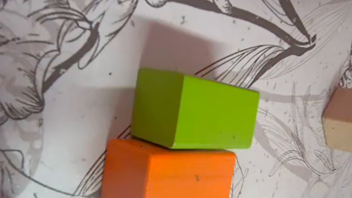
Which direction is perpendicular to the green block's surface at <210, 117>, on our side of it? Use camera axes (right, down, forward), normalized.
x=0.69, y=0.12, z=-0.71
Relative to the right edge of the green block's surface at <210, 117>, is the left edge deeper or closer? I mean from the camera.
closer
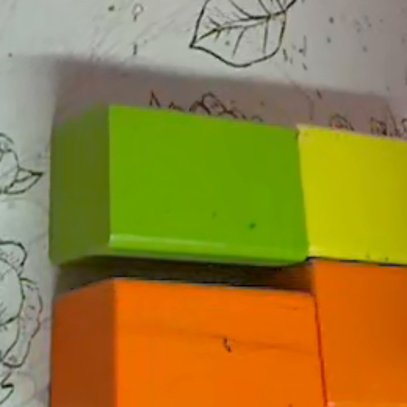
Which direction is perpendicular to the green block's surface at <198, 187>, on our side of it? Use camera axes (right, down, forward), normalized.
x=0.57, y=-0.16, z=-0.81
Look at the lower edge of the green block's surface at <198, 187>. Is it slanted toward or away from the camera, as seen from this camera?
toward
